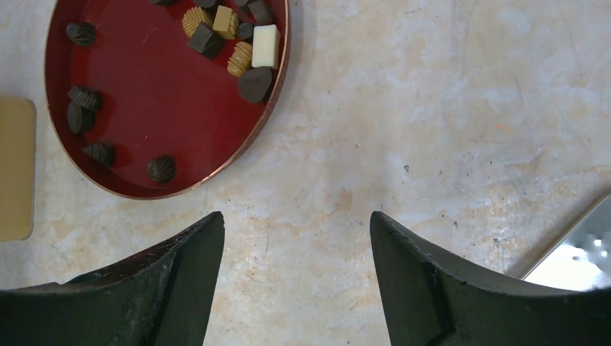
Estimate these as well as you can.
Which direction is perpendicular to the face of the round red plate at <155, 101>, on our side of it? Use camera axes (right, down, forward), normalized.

[-0.32, -0.04, -0.95]

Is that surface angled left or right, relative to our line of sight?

left

